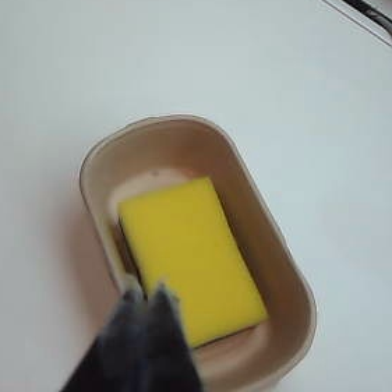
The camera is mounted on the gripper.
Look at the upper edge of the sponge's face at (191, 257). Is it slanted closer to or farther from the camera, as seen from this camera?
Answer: Farther
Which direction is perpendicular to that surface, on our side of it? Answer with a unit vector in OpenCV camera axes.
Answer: [0.10, -0.44, -0.90]
